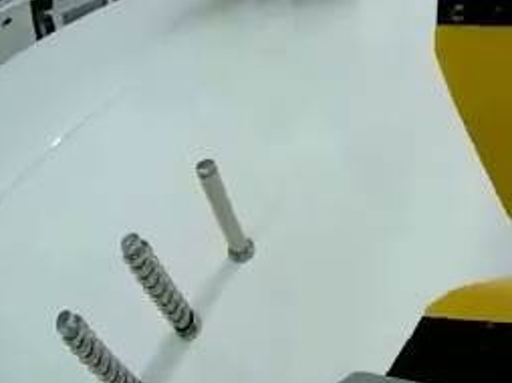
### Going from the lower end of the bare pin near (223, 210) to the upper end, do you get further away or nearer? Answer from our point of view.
nearer

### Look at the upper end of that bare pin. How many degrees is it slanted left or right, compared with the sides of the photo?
23 deg left

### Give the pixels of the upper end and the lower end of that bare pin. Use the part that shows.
(203, 159) and (246, 260)

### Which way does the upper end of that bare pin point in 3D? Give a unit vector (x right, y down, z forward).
[-0.26, -0.76, -0.59]

